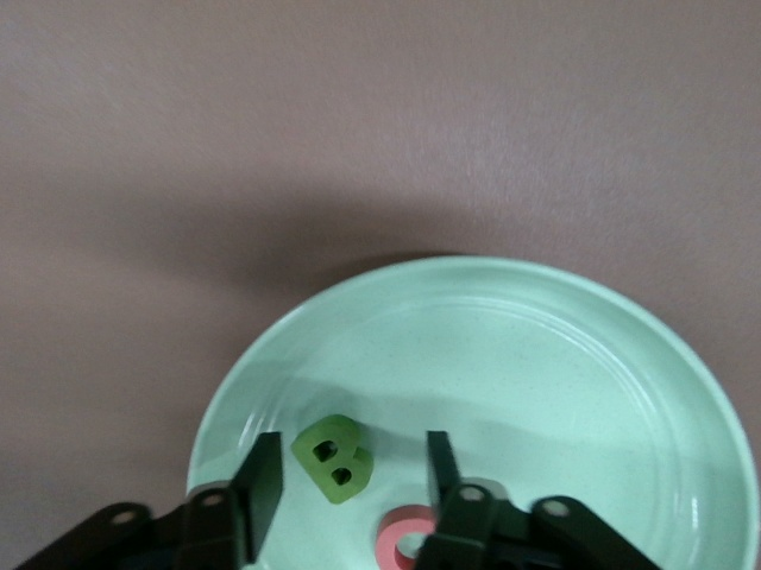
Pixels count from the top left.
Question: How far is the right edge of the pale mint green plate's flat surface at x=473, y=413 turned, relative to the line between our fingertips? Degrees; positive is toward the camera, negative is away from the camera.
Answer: 5

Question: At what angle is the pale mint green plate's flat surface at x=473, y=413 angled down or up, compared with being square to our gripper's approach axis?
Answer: 3° down

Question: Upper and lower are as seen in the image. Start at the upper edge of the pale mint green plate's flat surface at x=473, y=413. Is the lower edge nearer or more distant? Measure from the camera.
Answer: more distant

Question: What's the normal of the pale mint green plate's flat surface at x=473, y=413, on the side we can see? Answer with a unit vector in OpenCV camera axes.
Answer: x=-0.08, y=0.17, z=-0.98

